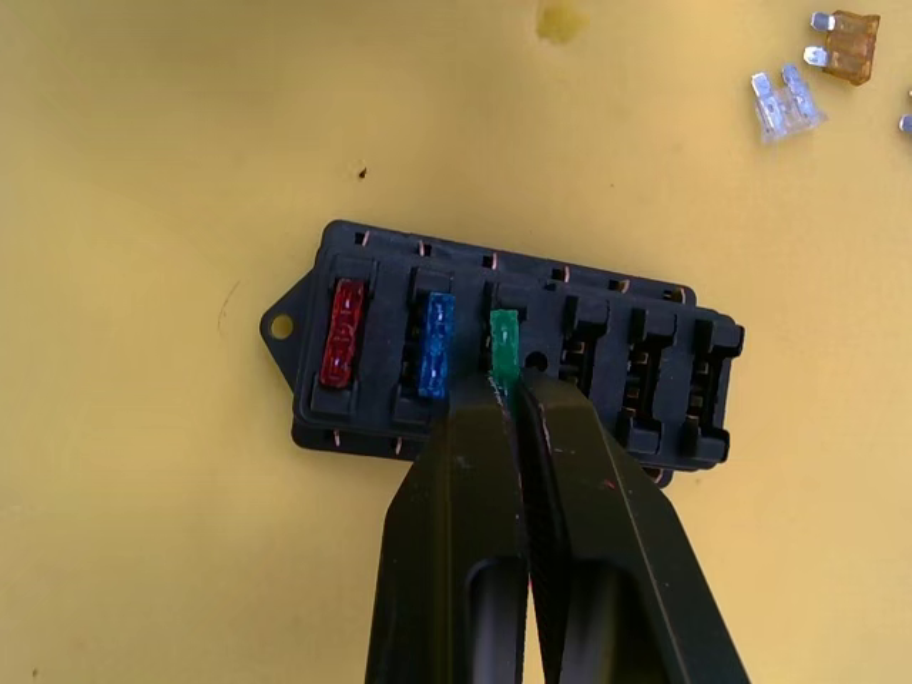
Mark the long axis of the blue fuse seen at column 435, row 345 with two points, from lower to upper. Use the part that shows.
column 429, row 397 and column 442, row 293

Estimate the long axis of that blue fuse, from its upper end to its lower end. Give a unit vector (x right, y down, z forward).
x=-0.12, y=0.99, z=0.00

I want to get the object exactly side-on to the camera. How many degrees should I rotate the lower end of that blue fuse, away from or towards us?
Turn it 1° towards us.

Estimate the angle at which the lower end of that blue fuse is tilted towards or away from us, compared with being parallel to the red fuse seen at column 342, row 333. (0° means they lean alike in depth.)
5° away from us.

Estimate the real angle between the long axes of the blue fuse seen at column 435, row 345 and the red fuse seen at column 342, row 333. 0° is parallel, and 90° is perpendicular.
6°.

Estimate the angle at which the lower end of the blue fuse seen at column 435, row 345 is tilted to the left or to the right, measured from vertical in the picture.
7° to the left.

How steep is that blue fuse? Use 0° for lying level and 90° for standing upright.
0°.

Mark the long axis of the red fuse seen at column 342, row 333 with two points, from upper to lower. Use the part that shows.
column 352, row 279 and column 333, row 386

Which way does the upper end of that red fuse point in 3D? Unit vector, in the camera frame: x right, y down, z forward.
x=0.15, y=-0.98, z=0.09

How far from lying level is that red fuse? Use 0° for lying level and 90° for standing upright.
4°.

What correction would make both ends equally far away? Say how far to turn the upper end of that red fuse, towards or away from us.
Turn it 4° towards us.

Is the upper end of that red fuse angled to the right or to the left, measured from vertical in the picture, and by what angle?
10° to the right.

